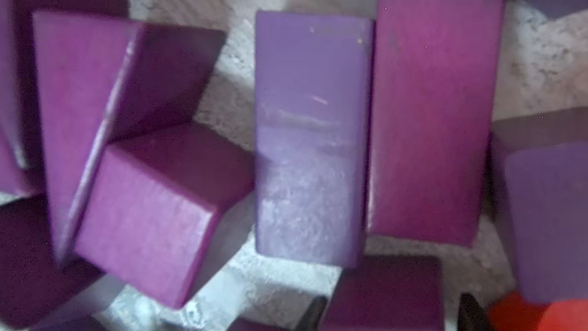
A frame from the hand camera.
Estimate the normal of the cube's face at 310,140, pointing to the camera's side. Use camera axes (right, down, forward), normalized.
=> [-0.38, 0.31, -0.87]
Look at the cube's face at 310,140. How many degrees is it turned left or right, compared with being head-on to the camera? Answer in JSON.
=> {"direction": "left", "degrees": 21}
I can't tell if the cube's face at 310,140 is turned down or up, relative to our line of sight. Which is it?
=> down
